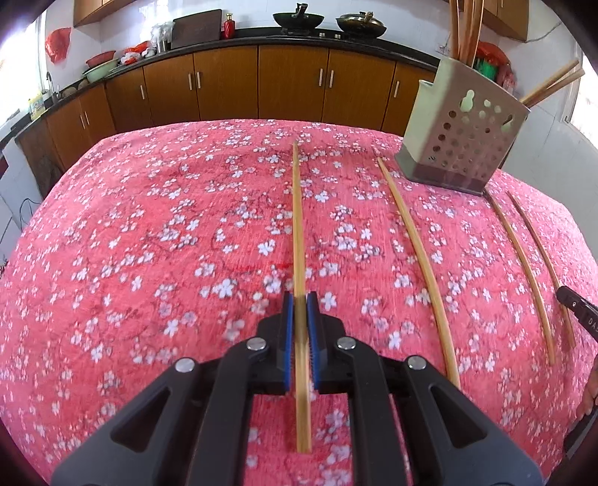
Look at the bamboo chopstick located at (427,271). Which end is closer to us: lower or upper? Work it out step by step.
Ends: lower (454,390); upper (377,158)
Axis, upper to lower (right, down, forward): [0.02, 0.78, -0.62]
Result: Lower
